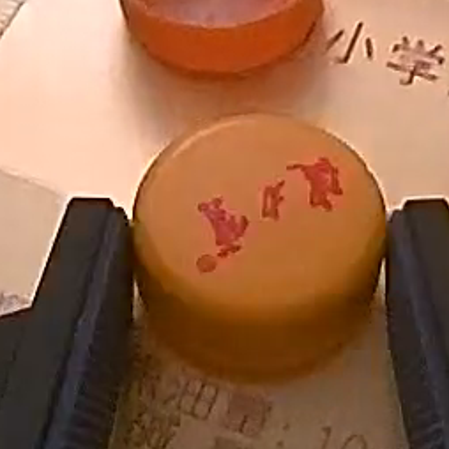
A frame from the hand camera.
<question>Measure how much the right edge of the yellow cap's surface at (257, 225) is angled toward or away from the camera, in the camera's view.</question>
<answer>away by 2°</answer>
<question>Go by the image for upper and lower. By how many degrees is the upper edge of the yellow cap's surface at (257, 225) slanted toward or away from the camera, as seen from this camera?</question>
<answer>away by 24°</answer>
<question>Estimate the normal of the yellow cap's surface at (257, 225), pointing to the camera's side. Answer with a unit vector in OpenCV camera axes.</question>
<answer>(0.00, -0.41, -0.91)</answer>
